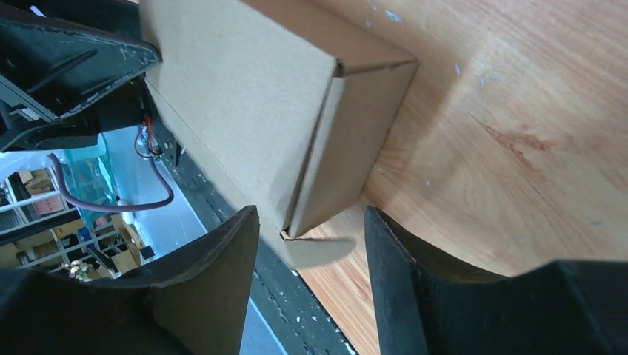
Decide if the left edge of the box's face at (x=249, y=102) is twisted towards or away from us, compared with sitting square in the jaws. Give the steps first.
Normal (right, down, forward): (-0.71, 0.28, -0.65)
Line between the fingertips: (1.00, -0.01, -0.01)
Result: away
